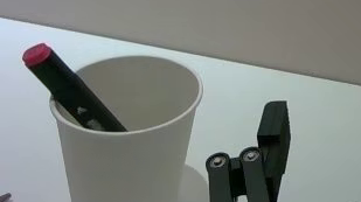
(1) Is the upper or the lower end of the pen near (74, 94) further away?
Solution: the lower end
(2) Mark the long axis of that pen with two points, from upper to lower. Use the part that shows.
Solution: (29, 48) and (117, 137)
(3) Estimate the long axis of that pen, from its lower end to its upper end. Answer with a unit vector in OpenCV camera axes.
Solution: [-0.54, -0.66, -0.52]
